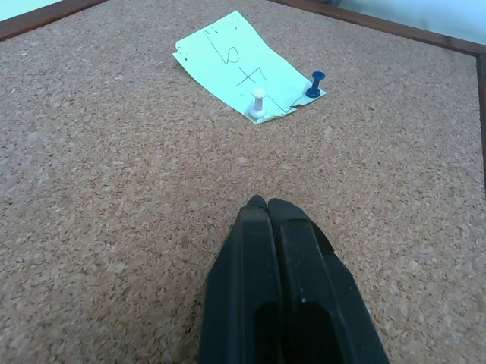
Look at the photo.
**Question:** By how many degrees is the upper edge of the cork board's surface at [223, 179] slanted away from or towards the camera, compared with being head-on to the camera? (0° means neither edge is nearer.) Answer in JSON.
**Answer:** {"direction": "away", "degrees": 41}

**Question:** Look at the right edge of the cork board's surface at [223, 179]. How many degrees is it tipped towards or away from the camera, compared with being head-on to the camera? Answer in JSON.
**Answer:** {"direction": "away", "degrees": 3}

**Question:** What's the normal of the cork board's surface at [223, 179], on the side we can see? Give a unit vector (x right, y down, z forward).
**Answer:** [0.09, -0.64, -0.76]

